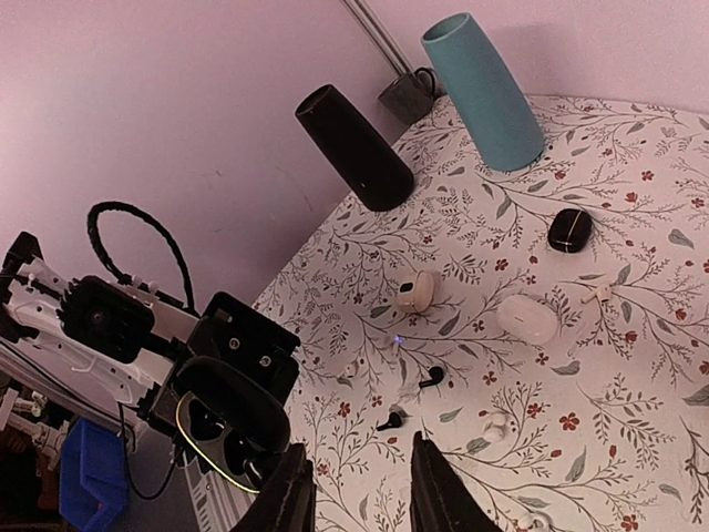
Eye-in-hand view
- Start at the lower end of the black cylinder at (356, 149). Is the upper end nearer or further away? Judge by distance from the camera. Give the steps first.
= Ends: upper (309, 95); lower (401, 203)
Axis, lower to upper (right, down, forward): (-0.61, -0.58, -0.55)
Result: nearer
